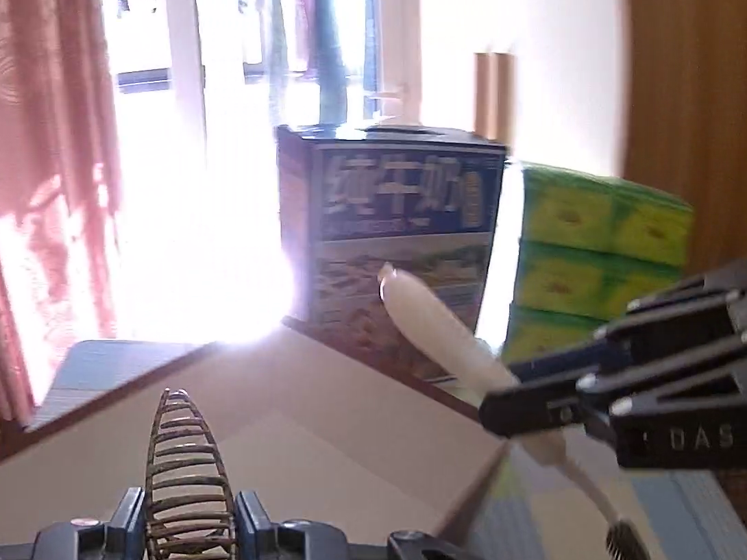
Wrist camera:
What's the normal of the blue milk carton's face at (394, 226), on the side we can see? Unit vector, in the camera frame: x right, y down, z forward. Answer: x=0.45, y=0.40, z=-0.80
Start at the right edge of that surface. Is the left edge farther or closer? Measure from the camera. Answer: closer
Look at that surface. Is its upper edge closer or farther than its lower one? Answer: closer
